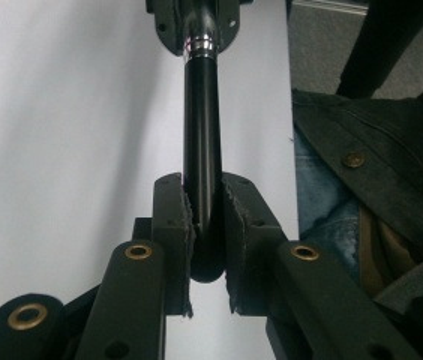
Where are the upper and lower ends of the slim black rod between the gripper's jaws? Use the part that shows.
198,57 and 210,281
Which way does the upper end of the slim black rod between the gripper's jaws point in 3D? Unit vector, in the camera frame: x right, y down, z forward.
[-0.05, -0.97, 0.24]
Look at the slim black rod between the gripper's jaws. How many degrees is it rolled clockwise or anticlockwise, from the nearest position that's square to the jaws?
anticlockwise by 2 degrees
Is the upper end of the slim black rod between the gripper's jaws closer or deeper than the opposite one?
deeper
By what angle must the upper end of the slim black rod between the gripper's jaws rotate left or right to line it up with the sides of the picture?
turn it right by 3 degrees
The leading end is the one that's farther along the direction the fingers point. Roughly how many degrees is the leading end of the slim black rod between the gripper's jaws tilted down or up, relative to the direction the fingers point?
up by 58 degrees
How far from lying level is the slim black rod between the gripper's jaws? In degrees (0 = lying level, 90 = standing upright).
10 degrees
